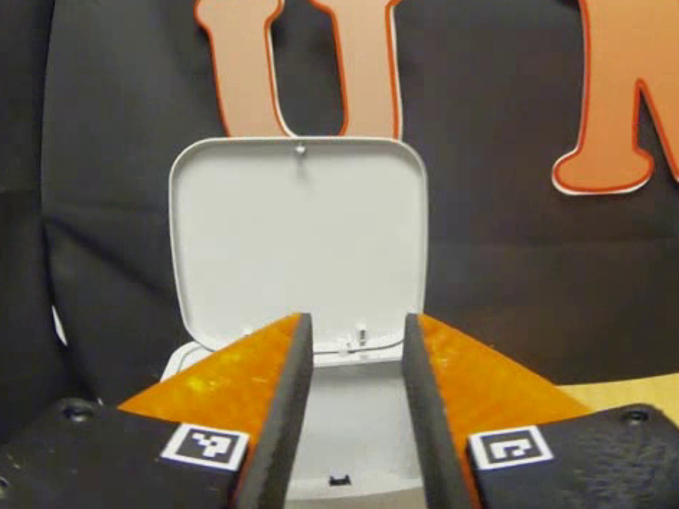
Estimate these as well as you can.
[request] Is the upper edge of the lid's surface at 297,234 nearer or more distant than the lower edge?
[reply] nearer
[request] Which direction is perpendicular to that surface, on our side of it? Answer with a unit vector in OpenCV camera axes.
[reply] [0.14, 0.40, -0.91]
